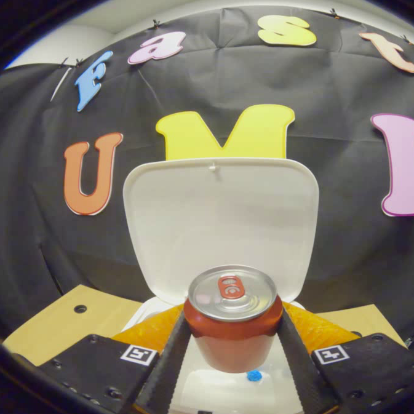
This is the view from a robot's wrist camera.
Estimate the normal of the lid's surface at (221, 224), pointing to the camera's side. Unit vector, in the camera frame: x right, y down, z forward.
x=-0.18, y=0.26, z=-0.95
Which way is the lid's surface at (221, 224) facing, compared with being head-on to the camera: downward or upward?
Downward
